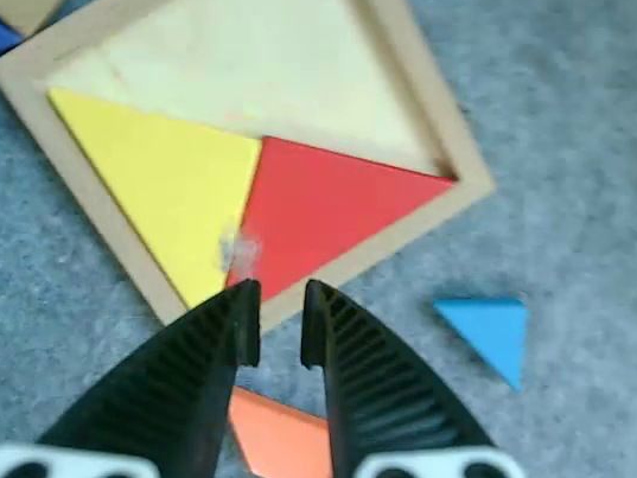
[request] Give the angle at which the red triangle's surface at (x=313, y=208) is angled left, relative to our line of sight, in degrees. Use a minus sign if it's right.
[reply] -9
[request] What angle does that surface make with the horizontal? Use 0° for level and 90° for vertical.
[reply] 0°
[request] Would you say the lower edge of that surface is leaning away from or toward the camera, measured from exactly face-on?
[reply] away
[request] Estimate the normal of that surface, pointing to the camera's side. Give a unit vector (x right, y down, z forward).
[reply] (0.17, 0.25, -0.95)
